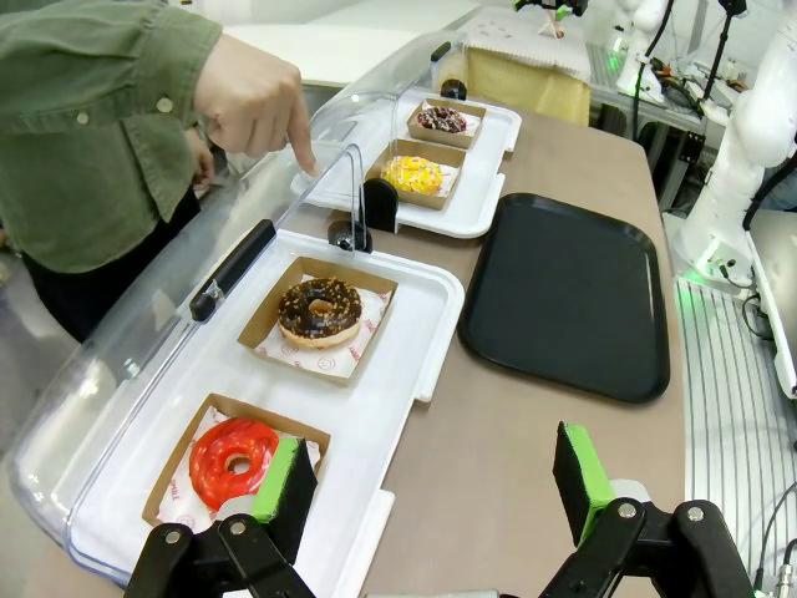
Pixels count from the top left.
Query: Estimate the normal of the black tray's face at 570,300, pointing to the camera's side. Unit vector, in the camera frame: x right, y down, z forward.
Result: x=0.05, y=-0.67, z=-0.74
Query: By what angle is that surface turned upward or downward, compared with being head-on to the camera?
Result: 45° up.
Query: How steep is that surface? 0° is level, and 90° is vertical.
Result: 0°.
